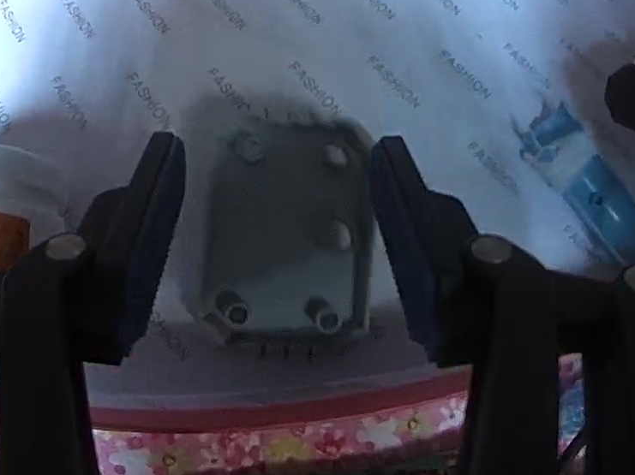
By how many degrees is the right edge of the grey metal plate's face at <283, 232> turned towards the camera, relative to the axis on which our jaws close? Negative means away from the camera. 0
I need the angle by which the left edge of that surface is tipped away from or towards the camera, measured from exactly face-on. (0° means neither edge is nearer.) 2 degrees towards
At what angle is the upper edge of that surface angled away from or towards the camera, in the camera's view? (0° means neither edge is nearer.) 12 degrees away
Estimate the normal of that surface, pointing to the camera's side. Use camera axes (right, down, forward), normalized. (0.09, -0.21, -0.97)
